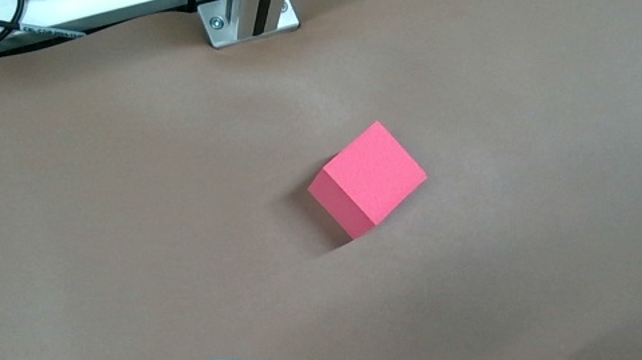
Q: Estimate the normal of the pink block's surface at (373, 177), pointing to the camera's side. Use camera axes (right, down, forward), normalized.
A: x=0.21, y=-0.27, z=-0.94
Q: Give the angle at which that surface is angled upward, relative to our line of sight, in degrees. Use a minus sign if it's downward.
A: 17
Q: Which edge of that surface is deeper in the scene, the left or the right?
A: the right edge
